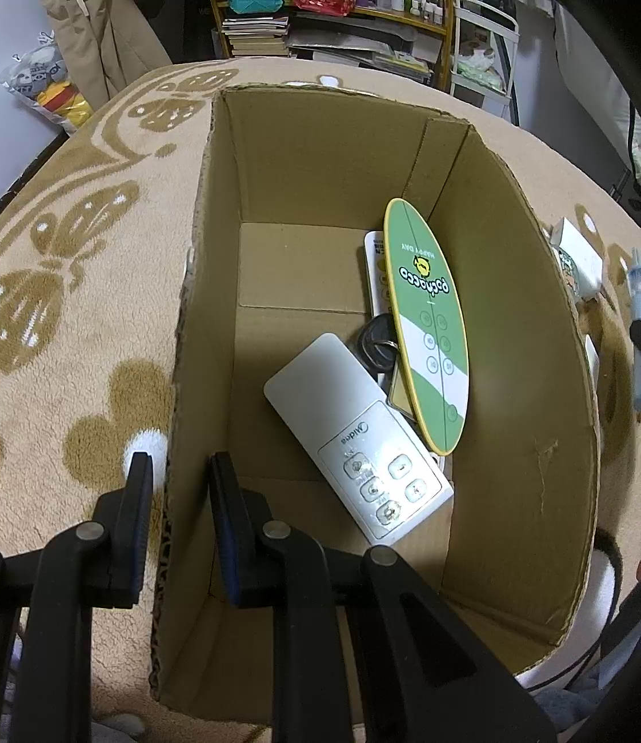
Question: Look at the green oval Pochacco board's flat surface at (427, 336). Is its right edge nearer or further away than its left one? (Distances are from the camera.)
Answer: further away

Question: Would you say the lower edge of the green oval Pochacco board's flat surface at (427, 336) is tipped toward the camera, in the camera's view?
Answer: yes

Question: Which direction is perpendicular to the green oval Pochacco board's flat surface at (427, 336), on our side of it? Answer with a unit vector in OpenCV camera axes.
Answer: [0.34, -0.21, -0.92]

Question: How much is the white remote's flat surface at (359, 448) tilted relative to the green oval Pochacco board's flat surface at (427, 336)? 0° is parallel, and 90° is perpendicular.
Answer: 23 degrees

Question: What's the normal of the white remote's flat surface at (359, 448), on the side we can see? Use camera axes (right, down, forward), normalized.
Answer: [-0.05, -0.20, -0.98]

